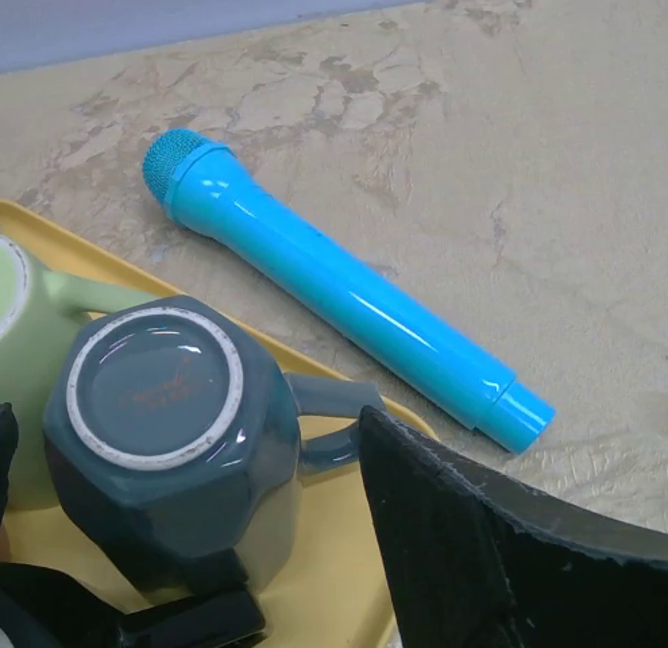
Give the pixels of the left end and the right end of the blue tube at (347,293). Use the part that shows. (175,162) and (536,438)
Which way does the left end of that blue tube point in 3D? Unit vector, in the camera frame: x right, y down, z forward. [-0.75, -0.61, 0.24]
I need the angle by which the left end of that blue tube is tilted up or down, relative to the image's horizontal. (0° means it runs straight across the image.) up by 37 degrees
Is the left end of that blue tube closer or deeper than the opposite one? deeper
